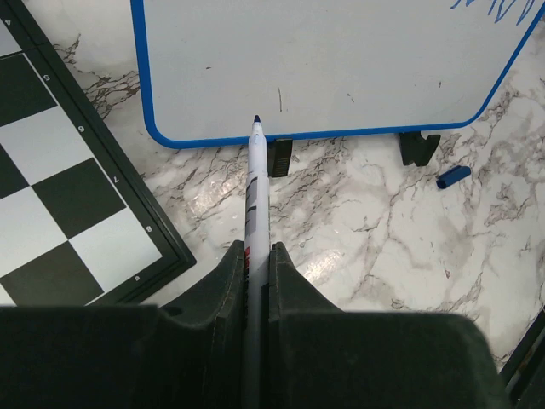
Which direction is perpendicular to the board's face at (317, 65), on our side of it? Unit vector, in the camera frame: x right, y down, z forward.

[0.35, 0.65, -0.68]

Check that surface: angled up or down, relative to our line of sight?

down

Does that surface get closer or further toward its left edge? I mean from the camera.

closer

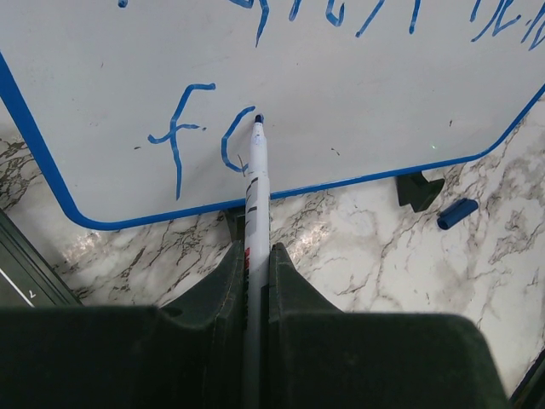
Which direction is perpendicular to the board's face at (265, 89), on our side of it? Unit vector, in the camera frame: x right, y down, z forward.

[0.35, 0.73, -0.58]

